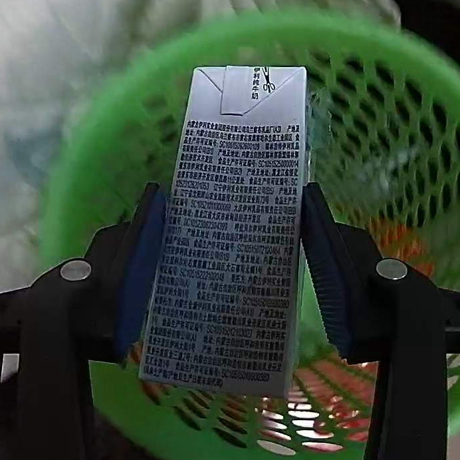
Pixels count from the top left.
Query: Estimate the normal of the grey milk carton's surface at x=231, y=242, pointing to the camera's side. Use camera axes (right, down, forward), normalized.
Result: x=-0.10, y=-0.23, z=-0.97
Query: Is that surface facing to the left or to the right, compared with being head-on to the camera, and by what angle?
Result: to the left by 5°
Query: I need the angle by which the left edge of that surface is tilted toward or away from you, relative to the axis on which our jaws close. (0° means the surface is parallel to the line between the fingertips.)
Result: away from me by 6°
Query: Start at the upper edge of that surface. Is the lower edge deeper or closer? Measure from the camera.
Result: closer
